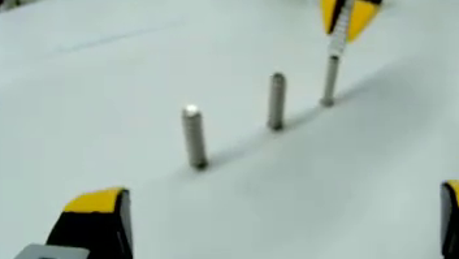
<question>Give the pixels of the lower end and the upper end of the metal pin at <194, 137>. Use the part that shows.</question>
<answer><199, 169> and <190, 105></answer>
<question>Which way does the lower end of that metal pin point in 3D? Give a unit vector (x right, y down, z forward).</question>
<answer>(0.02, 0.76, 0.65)</answer>
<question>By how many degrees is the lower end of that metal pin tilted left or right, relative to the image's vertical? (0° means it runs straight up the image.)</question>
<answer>8 deg right</answer>
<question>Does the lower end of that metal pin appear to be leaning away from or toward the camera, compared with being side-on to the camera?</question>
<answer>away from the camera</answer>
